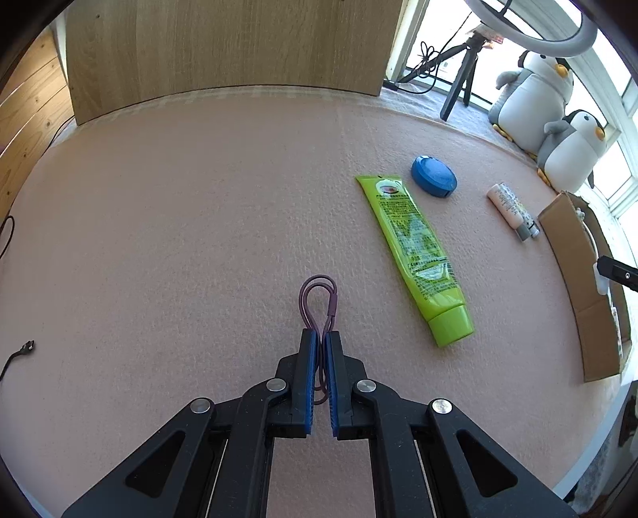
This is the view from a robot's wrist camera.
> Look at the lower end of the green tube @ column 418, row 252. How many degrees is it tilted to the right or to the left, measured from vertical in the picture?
To the right by 26°.
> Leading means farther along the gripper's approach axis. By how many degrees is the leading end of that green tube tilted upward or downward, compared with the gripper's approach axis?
Upward by 44°.
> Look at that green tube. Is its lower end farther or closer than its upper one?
Closer.
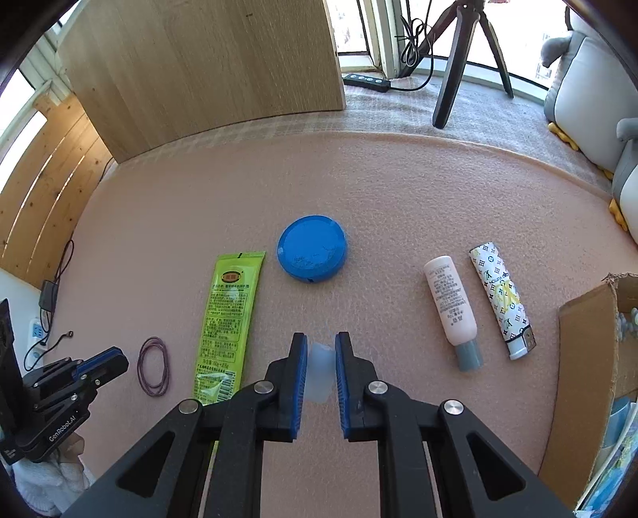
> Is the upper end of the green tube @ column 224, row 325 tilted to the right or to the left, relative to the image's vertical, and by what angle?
To the right by 9°.
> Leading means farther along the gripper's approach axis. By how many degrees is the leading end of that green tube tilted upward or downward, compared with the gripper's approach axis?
Upward by 50°.
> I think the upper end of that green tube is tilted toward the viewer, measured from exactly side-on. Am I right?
No.
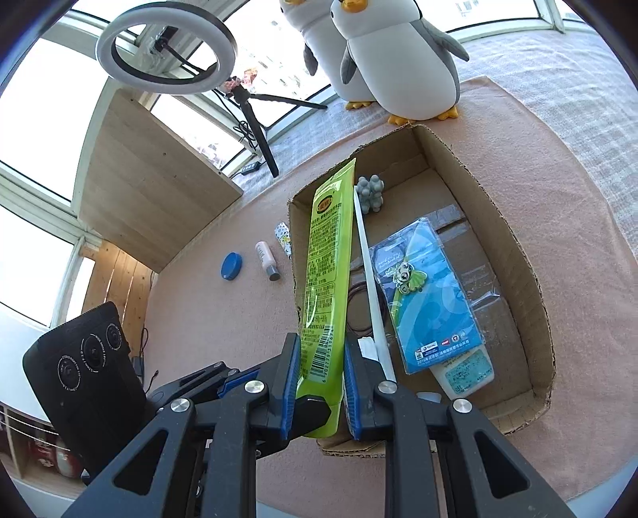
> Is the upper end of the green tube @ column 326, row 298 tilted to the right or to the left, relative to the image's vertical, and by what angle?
To the right by 4°.
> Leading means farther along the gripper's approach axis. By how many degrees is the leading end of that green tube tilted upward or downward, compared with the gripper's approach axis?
Upward by 56°.
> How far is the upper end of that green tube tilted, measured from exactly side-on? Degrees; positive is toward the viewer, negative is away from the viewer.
-20
